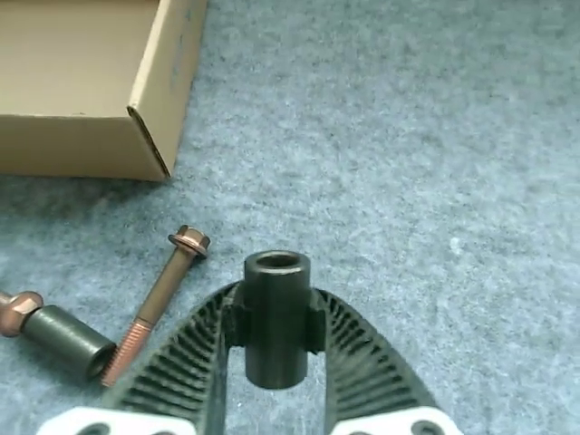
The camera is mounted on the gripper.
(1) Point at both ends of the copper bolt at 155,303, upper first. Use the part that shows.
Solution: 198,230 and 106,386
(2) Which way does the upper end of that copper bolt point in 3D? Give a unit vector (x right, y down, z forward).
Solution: [0.43, -0.85, 0.31]
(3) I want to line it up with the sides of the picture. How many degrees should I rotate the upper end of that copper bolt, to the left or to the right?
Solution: Turn it left by 30 degrees
